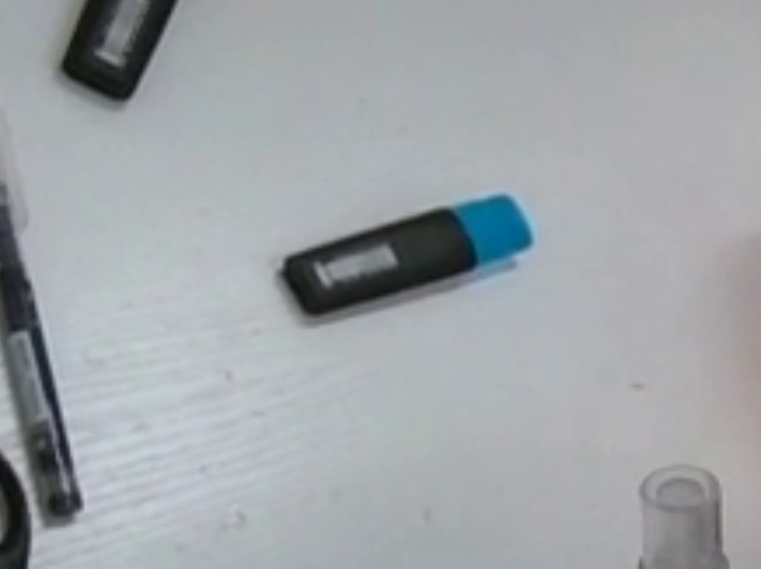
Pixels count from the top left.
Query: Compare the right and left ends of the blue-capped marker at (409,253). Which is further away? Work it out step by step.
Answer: Ends: left (288,289); right (527,219)
Axis, right to left (right, down, forward): x=-0.80, y=0.27, z=-0.54
Result: The right end
